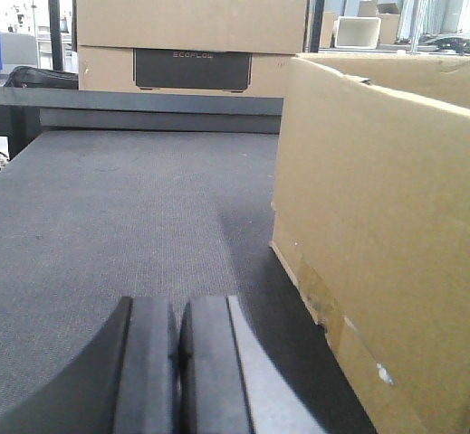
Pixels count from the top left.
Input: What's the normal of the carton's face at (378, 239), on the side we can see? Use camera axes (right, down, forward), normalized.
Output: [-0.98, 0.05, -0.18]
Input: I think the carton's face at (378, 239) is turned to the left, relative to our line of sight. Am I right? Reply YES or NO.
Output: YES
